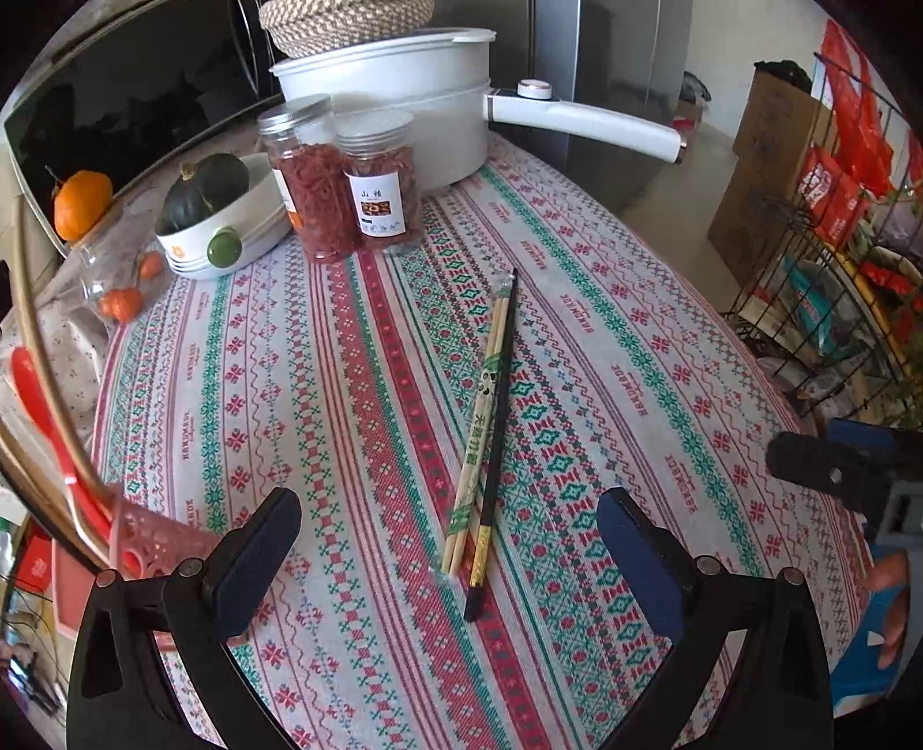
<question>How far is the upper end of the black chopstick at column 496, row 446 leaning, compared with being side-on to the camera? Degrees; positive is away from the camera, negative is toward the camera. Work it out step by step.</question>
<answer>Ends: upper column 514, row 268; lower column 470, row 622
Axis, lower to upper (right, down, forward): x=0.15, y=-0.82, z=0.55
Result: 30</answer>
